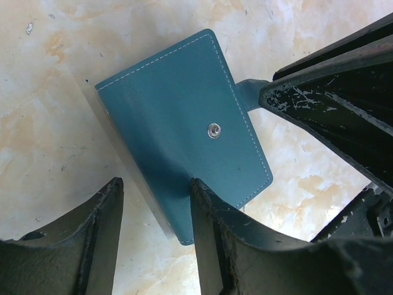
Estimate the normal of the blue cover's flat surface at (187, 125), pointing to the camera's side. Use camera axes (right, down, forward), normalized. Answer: (0.43, 0.11, -0.90)
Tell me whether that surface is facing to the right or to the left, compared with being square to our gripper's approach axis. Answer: to the right
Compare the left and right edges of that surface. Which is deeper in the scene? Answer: the right edge
